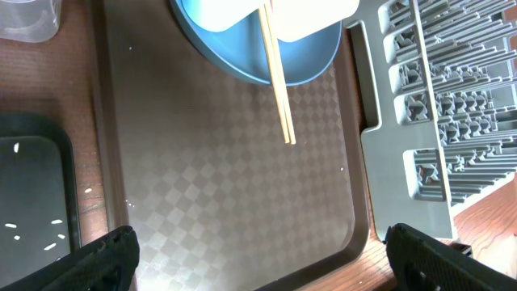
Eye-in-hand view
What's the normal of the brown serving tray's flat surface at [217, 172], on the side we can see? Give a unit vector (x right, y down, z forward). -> [0.52, -0.09, -0.85]
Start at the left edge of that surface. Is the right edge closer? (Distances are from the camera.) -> no
